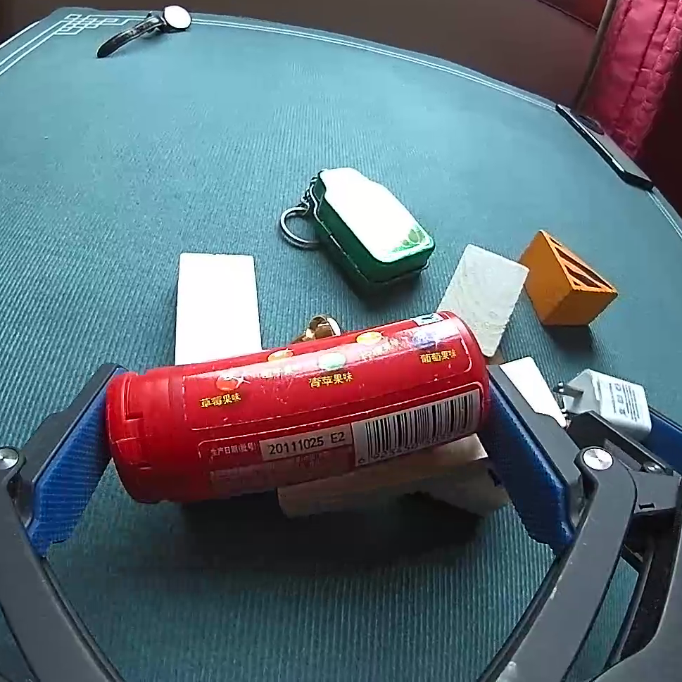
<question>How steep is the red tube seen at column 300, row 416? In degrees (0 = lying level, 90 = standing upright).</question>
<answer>15°.</answer>
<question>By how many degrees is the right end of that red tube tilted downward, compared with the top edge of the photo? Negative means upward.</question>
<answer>-14</answer>
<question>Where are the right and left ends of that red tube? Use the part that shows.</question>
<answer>column 484, row 359 and column 111, row 452</answer>
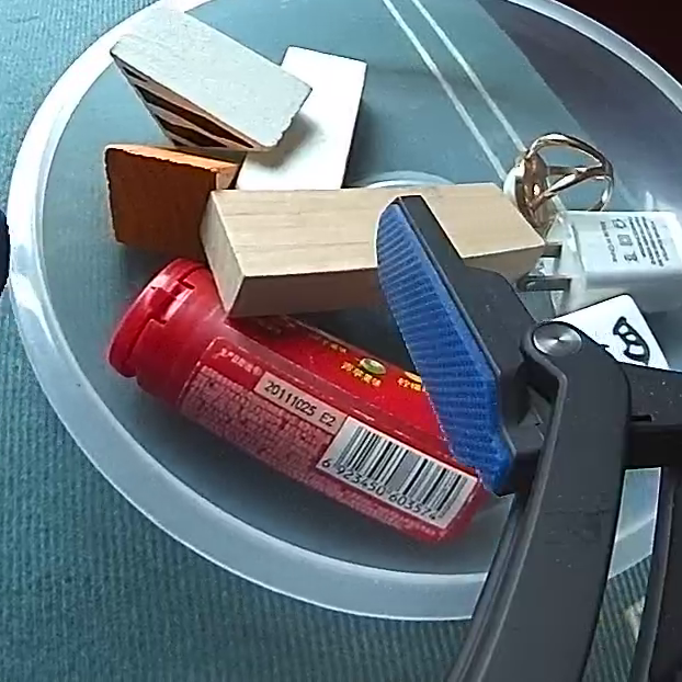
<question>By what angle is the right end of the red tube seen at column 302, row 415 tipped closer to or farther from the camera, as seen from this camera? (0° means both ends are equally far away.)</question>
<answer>2° closer.</answer>
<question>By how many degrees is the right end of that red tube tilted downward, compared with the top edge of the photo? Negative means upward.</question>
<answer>28</answer>
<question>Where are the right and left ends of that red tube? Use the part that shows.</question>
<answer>column 485, row 503 and column 125, row 308</answer>
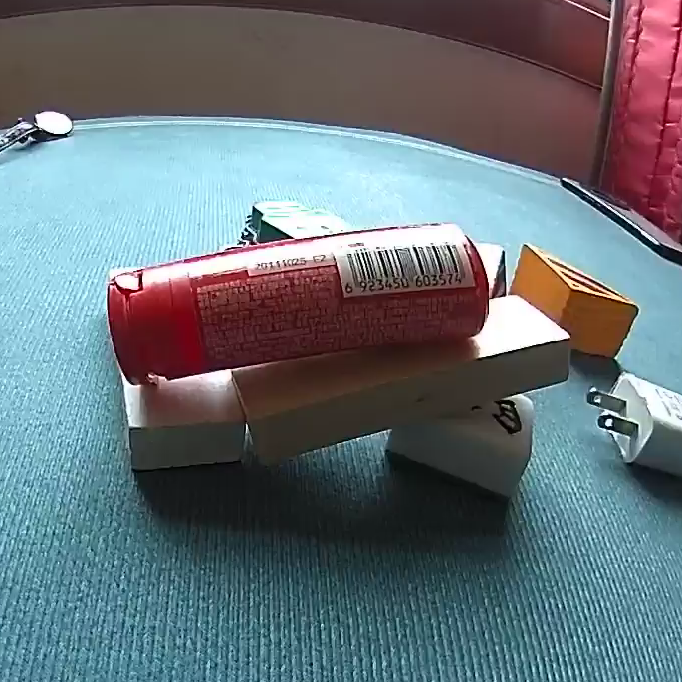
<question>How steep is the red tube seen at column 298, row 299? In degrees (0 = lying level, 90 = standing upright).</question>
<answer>13°.</answer>
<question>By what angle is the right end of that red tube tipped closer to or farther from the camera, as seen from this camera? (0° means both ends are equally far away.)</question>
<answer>5° farther.</answer>
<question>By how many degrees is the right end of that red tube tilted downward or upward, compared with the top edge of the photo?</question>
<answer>8° up.</answer>
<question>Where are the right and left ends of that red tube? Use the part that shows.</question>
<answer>column 488, row 282 and column 110, row 332</answer>
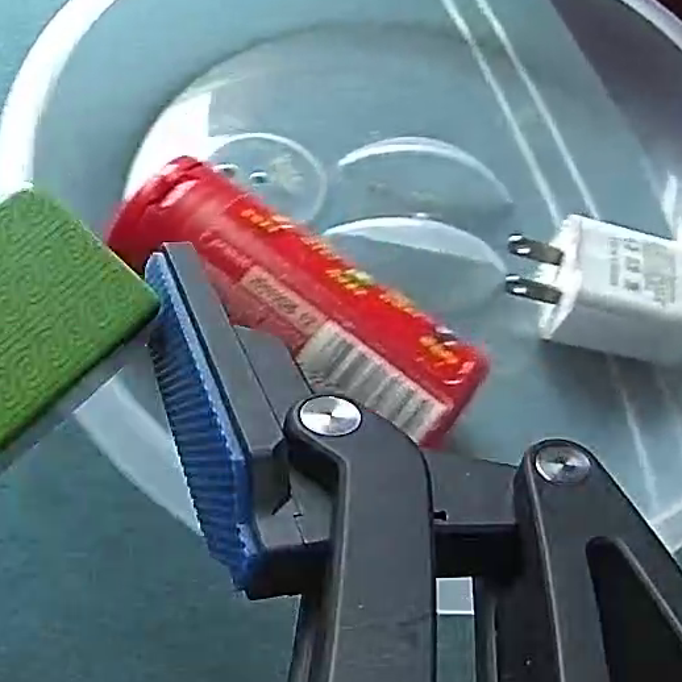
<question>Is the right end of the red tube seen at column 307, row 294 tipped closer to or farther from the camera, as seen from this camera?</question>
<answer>Closer.</answer>
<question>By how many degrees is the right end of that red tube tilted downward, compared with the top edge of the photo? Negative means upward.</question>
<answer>38</answer>
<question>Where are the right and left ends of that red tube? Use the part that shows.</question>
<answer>column 463, row 417 and column 148, row 169</answer>
